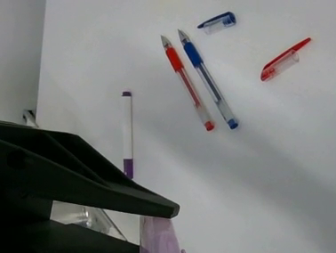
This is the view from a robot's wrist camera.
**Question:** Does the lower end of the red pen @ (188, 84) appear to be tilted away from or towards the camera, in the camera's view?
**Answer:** towards

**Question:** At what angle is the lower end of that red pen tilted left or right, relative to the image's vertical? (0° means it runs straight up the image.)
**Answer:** right by 28 deg

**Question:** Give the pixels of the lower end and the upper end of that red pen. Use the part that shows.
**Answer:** (212, 129) and (161, 35)

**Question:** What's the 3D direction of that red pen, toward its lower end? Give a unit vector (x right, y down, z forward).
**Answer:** (0.41, 0.80, -0.44)

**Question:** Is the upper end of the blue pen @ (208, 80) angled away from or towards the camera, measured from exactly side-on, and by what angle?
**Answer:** away by 30 deg

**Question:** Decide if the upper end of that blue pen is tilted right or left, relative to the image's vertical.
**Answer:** left

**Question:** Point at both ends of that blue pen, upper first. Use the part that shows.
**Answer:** (179, 29) and (235, 128)

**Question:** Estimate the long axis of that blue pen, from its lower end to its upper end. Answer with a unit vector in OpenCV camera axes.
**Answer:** (-0.41, -0.79, 0.45)

